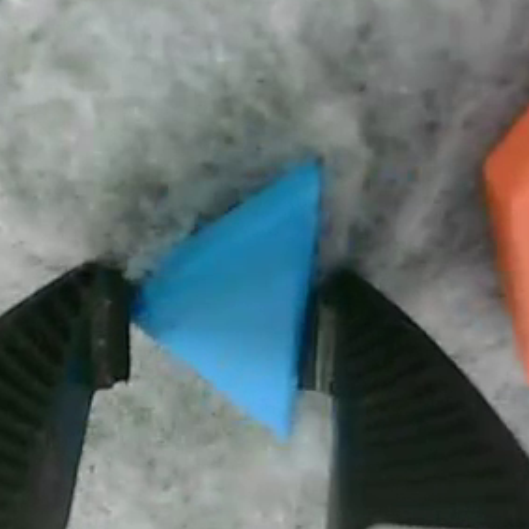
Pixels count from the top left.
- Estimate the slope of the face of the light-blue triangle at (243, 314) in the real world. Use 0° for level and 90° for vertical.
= 16 degrees
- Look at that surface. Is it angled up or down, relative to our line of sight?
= down
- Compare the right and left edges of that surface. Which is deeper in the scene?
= left
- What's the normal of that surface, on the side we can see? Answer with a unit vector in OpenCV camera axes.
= x=-0.22, y=0.49, z=-0.84
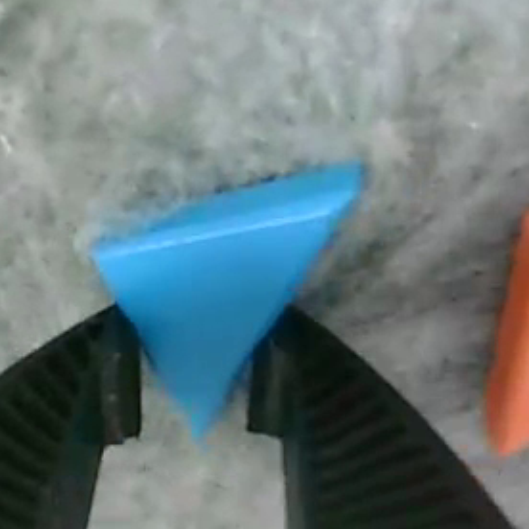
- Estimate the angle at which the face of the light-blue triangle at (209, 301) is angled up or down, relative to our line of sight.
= 40 degrees down
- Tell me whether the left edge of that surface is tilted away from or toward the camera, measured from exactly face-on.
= away
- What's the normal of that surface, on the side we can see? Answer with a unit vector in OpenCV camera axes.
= x=-0.15, y=0.59, z=-0.79
